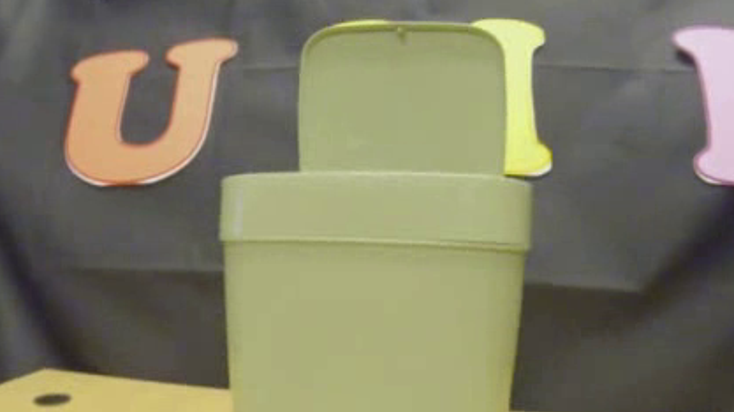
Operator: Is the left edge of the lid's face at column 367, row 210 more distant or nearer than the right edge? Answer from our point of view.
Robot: More distant.
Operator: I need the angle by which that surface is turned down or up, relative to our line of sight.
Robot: 2° up.
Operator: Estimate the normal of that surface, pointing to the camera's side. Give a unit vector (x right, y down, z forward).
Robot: x=-0.17, y=-0.05, z=-0.98
